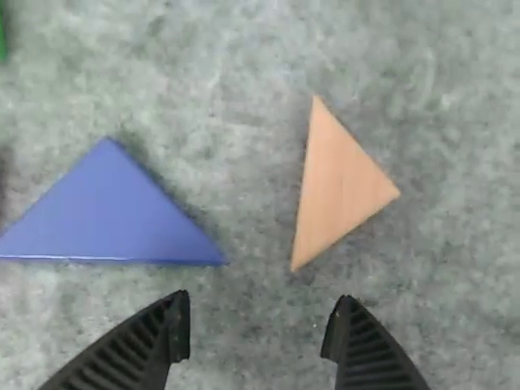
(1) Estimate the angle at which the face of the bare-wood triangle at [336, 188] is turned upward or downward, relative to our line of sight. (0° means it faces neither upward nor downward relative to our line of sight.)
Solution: Upward by 8 degrees
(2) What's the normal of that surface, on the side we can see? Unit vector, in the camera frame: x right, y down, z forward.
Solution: x=-0.02, y=-0.12, z=-0.99
